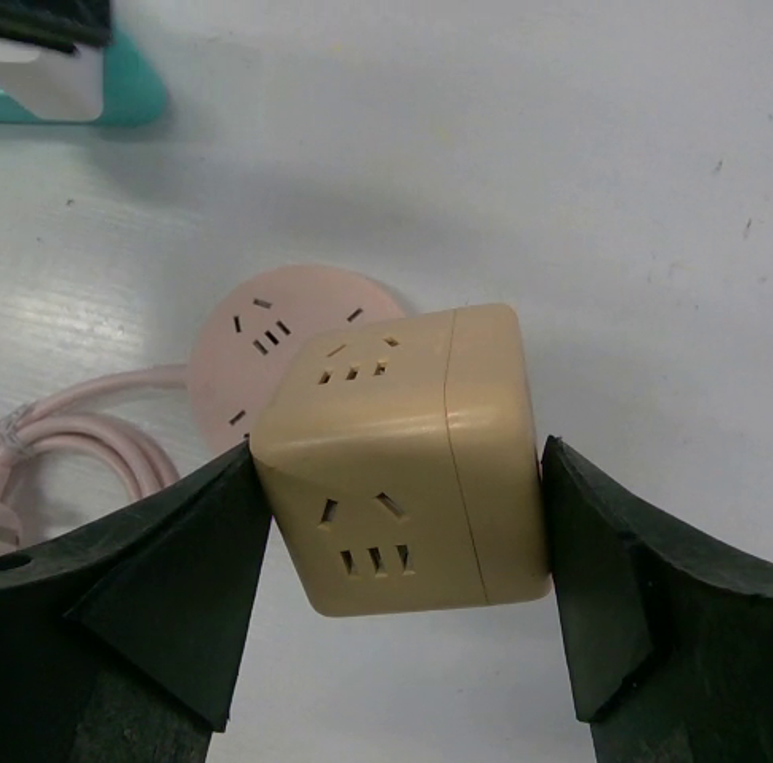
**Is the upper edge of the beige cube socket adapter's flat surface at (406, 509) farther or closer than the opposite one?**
Closer.

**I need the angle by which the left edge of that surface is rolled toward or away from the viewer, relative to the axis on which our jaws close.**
Away from the viewer by 3 deg.

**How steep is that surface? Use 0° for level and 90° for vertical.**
37 deg.

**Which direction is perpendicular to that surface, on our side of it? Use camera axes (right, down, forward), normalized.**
(-0.13, 0.45, -0.89)

